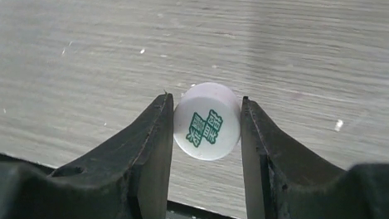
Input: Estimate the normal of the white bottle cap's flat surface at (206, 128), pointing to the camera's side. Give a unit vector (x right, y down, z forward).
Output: [-0.11, 0.50, -0.86]
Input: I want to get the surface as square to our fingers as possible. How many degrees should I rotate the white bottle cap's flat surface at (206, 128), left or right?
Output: turn it 4 degrees right
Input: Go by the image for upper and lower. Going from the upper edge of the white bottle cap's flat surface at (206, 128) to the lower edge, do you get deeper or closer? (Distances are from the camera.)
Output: deeper
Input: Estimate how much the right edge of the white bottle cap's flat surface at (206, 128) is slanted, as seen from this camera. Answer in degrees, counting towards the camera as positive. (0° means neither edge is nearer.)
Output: 6
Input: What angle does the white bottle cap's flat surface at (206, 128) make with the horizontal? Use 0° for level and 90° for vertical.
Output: 17 degrees
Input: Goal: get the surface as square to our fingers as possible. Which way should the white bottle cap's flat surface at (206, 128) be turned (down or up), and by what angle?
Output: turn it 28 degrees down
